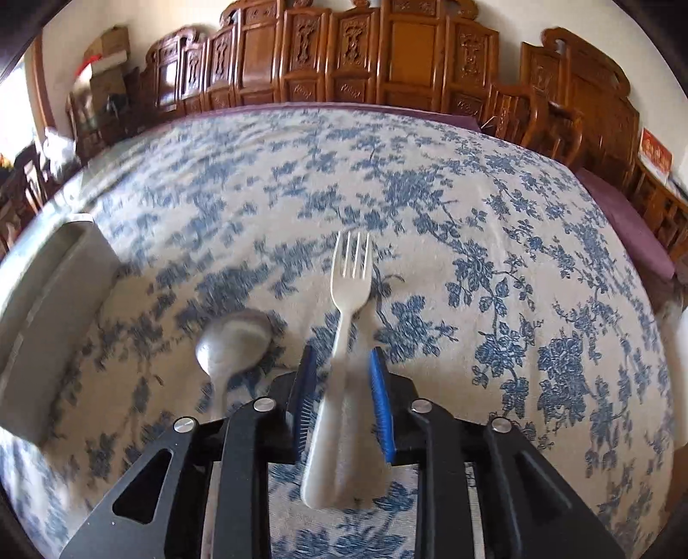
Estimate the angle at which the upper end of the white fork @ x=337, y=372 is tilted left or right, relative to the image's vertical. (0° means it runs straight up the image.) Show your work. Ends: upper x=358, y=232; lower x=315, y=508
Result: 9 degrees right
